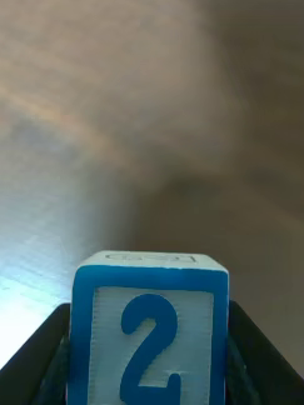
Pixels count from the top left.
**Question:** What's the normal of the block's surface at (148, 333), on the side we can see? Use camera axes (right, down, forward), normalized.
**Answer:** (0.04, -0.07, -1.00)

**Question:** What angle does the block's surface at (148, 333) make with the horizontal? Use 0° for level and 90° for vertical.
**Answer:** 2 degrees

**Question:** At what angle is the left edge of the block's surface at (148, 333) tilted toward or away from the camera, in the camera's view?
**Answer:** Toward by 2 degrees

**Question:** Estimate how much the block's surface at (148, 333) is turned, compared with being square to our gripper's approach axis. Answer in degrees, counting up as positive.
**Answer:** 33

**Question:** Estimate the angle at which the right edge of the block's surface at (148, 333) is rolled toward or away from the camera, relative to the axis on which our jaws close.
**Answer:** Away by 1 degree

